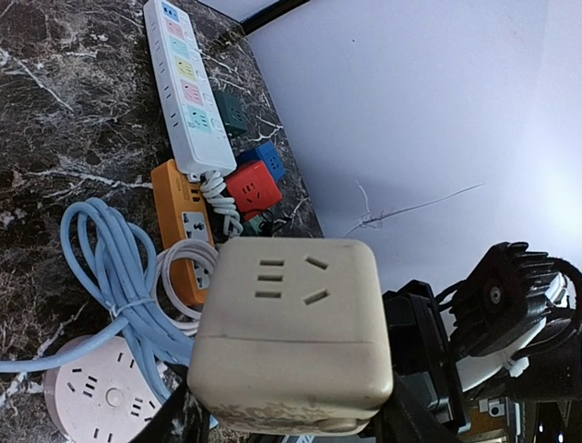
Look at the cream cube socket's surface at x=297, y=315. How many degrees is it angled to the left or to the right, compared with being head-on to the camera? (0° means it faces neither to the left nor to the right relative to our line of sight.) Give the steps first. Normal (right, down, forward): (-0.01, -0.82, -0.57)
Result: 0 degrees
